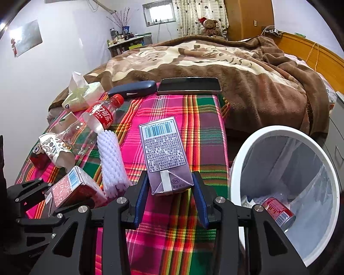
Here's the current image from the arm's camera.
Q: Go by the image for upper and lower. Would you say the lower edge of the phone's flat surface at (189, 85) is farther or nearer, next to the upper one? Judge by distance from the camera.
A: Nearer
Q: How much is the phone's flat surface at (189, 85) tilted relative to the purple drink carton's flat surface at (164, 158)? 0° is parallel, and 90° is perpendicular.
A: 14 degrees
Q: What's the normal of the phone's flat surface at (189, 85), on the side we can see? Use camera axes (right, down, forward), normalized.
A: (-0.15, -0.61, -0.78)
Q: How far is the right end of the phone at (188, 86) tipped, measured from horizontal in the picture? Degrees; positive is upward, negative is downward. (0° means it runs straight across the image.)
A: 0
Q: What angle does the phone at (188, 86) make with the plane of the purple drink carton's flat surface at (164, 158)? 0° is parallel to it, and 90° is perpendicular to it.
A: 9 degrees
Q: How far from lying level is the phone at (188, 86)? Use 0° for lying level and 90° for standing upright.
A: 0 degrees
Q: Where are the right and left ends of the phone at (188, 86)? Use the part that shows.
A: (221, 87) and (155, 87)
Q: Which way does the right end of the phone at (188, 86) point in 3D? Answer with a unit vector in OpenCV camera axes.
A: (0.97, 0.05, -0.22)
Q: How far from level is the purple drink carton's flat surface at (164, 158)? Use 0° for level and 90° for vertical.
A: 19 degrees
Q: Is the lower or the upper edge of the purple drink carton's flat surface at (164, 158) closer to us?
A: The lower edge
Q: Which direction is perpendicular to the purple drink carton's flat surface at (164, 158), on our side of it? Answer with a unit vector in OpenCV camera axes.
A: (-0.02, -0.43, -0.90)
